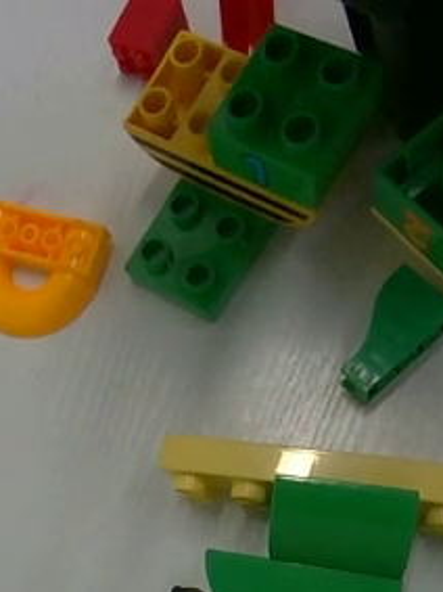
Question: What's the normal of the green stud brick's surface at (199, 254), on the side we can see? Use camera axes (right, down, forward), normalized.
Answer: (-0.22, -0.29, -0.93)

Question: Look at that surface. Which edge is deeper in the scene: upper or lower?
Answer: the upper edge

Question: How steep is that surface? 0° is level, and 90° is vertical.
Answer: 6°

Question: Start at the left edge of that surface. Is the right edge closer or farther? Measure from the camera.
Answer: closer

